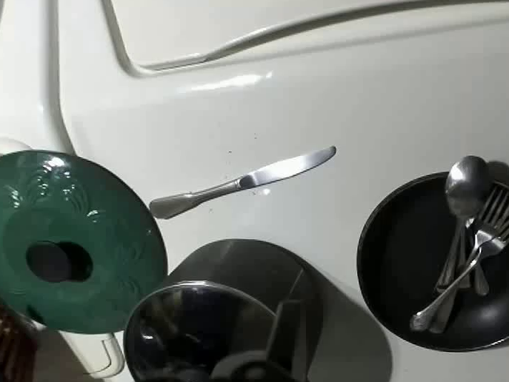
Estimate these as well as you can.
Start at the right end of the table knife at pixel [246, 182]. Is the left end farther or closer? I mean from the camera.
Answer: Farther.
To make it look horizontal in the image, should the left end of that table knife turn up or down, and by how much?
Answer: Turn it up by 18 degrees.
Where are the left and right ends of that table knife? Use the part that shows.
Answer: [151, 214] and [337, 152]
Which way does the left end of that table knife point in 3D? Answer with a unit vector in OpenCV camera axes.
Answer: [-0.87, 0.29, 0.41]
